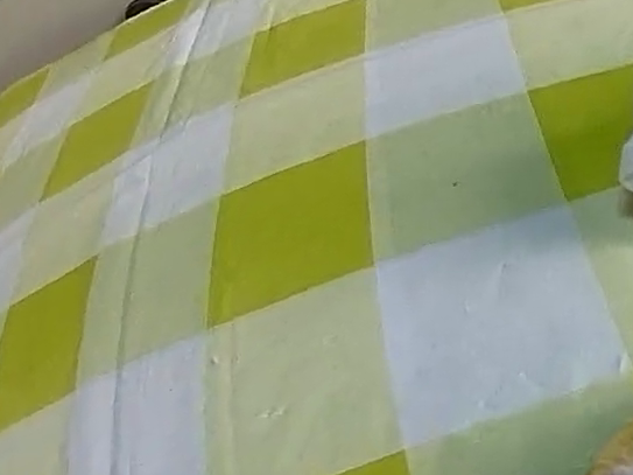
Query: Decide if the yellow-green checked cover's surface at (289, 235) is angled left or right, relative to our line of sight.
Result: left
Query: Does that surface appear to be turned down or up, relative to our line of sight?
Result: up
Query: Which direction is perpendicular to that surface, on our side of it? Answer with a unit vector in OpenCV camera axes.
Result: (-0.39, -0.67, -0.63)
